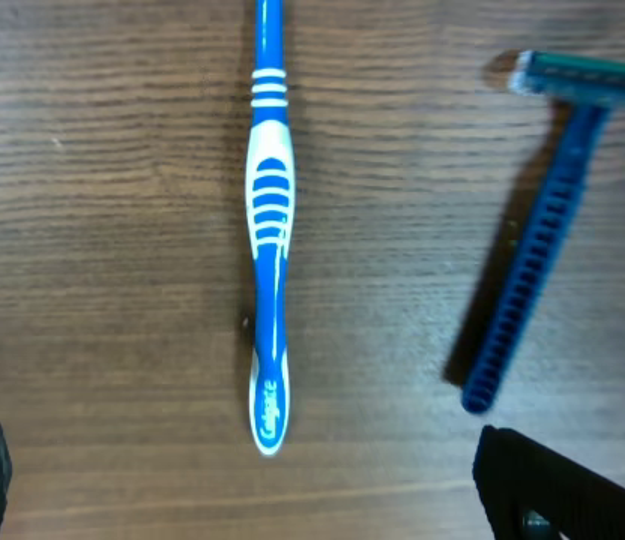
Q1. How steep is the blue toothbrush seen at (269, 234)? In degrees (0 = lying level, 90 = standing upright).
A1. 1 deg

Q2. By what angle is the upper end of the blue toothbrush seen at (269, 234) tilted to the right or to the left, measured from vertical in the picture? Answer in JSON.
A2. {"direction": "none", "degrees": 0}

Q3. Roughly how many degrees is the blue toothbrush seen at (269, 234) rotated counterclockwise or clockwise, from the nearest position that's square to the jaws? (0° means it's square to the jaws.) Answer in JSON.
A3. {"direction": "CCW", "degrees": 1}

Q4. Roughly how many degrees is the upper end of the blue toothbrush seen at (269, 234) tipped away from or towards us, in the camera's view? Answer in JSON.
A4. {"direction": "towards", "degrees": 24}

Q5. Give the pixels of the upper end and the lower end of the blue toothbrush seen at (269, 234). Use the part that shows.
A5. (269, 0) and (270, 455)

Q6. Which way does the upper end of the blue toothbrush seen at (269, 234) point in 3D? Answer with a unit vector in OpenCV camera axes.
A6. [0.03, -0.92, -0.40]

